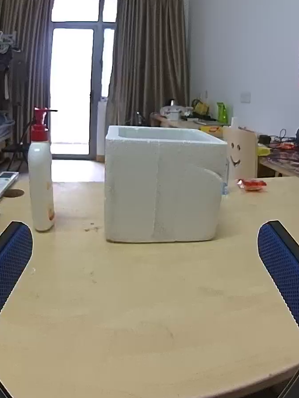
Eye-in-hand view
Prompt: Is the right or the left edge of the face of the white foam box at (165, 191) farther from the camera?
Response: the right edge

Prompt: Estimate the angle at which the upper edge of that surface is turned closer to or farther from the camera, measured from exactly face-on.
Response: closer to the camera by 21°

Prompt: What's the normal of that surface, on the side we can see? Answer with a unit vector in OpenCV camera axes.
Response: [0.12, 0.37, -0.92]

